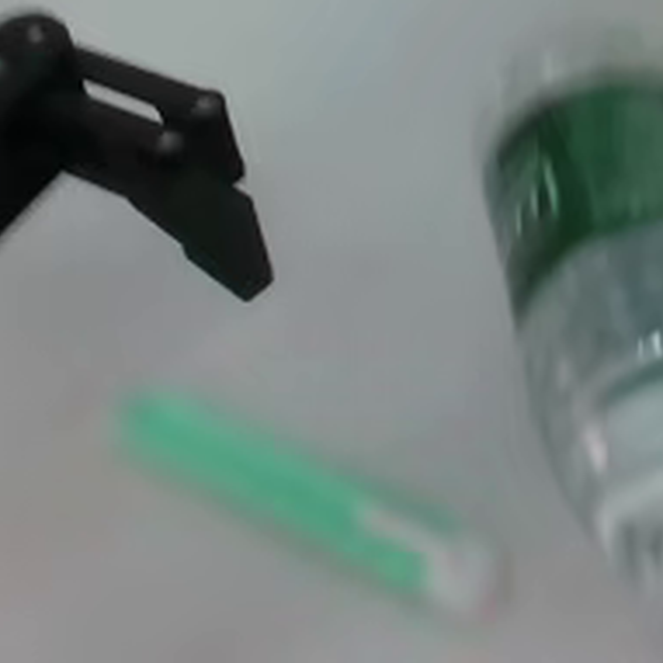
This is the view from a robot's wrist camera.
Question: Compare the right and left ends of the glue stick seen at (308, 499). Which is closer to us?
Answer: Right.

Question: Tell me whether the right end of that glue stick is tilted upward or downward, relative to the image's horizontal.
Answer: Down.

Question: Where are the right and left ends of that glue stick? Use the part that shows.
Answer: (495, 592) and (123, 407)

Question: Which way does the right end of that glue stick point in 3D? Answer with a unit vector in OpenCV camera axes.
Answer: (0.70, 0.29, -0.65)

